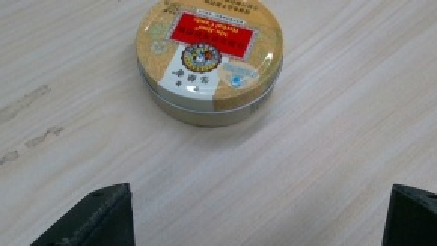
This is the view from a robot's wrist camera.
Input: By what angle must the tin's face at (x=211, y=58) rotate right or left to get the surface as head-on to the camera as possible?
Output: Turn it right by 1 degree.
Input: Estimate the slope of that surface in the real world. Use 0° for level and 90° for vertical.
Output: 0 degrees.
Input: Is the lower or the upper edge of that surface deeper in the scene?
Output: Upper.
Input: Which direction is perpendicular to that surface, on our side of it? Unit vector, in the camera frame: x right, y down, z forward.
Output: x=0.00, y=-0.52, z=-0.86
